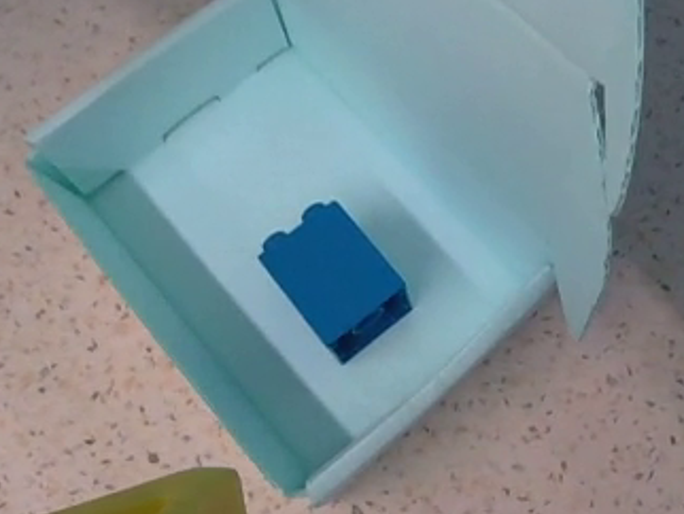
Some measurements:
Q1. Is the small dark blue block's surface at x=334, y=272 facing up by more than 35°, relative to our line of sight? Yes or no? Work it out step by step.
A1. Normal (right, down, forward): [-0.17, -0.29, -0.94]
Result: no

